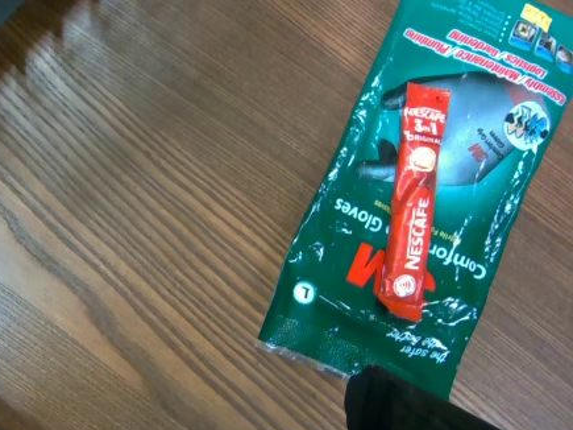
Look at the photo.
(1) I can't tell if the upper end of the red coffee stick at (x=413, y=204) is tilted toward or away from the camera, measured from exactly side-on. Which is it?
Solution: Away
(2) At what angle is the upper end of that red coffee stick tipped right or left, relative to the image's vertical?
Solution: 7 degrees right
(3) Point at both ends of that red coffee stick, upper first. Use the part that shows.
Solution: (x=429, y=82) and (x=398, y=318)
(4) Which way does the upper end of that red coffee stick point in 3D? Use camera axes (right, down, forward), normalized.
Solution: x=0.13, y=-0.98, z=0.15
